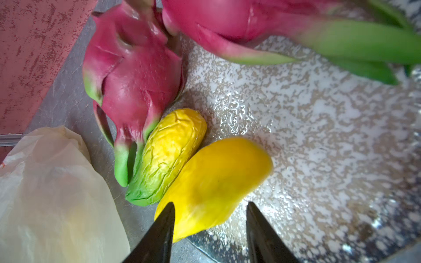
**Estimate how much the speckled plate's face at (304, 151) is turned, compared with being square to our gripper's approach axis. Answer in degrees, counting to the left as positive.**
33

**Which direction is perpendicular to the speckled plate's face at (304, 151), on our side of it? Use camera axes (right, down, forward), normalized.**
(-0.48, 0.00, -0.88)

